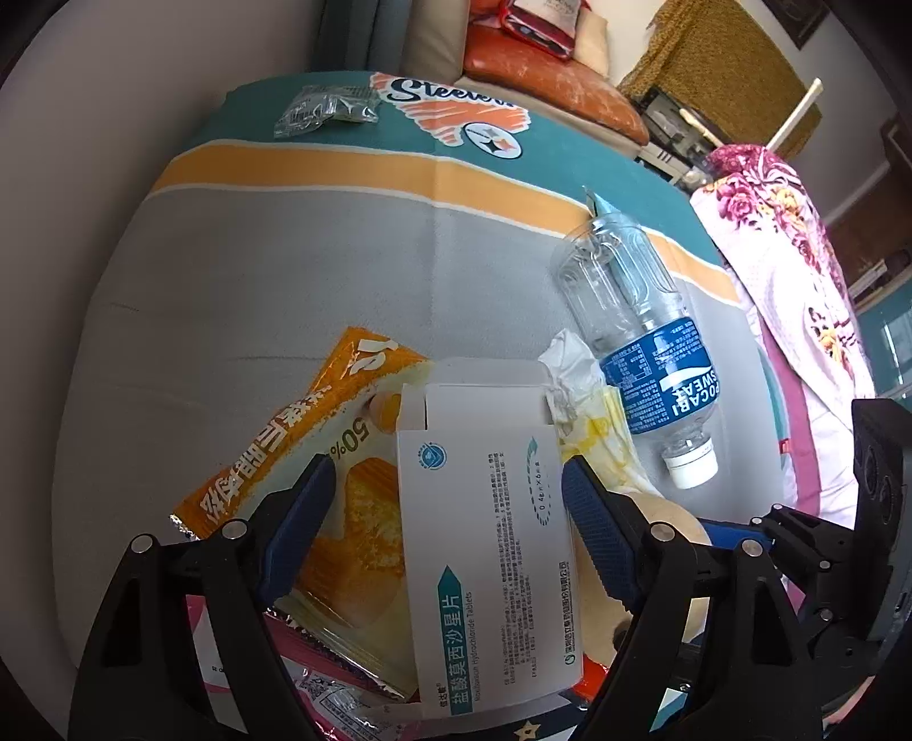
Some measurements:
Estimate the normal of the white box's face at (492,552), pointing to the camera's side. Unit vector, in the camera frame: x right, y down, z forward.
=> [0.22, -0.41, -0.89]
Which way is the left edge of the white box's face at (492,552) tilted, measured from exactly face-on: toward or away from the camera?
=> toward the camera
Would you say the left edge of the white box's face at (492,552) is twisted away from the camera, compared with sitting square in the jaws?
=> no
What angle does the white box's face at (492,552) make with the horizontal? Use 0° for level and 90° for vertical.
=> 6 degrees
